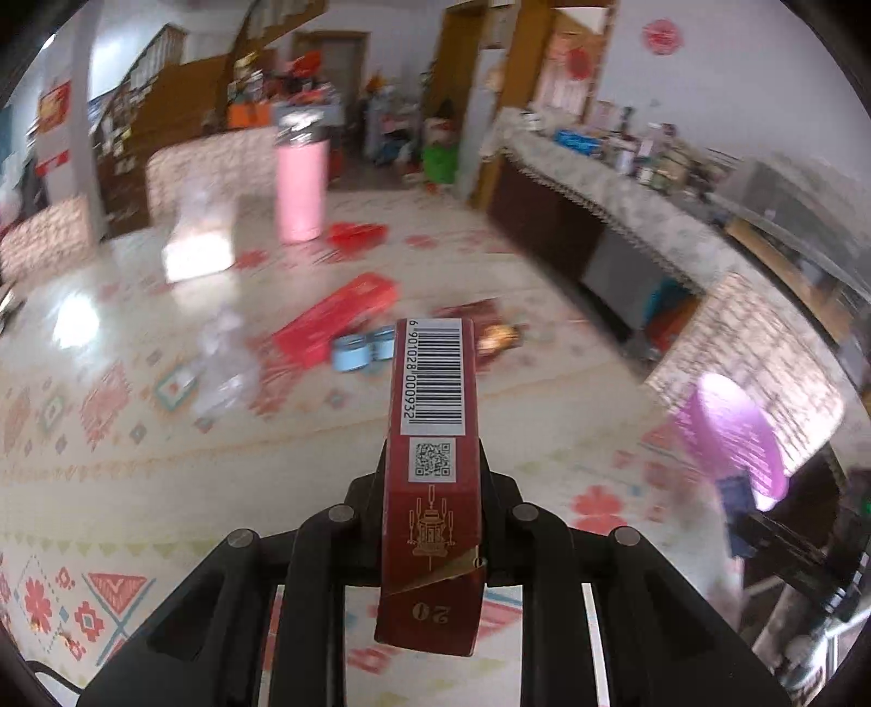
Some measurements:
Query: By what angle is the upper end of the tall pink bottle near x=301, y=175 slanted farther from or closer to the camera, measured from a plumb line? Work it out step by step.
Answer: Ends: upper x=302, y=108; lower x=304, y=241
Axis, lower to upper (right, down, forward): [0.12, -0.74, -0.66]
Up: [0.16, -0.70, -0.70]
Result: 4° farther.
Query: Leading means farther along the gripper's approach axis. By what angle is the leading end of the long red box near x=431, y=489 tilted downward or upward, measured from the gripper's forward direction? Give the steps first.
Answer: Ends: upper x=430, y=319; lower x=433, y=656
Axis, lower to upper (right, down, forward): [-0.01, -0.86, 0.51]
Fingers: [-0.02, -0.24, 0.97]
Result: 46° up.
